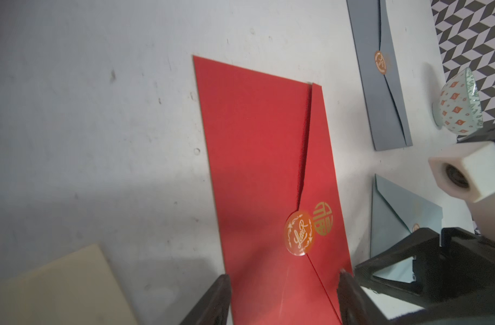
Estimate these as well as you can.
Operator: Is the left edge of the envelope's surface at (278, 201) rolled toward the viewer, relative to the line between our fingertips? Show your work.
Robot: Normal (right, down, forward): (0.43, -0.17, -0.89)
Line between the fingertips: (0.99, -0.01, -0.15)
Result: yes
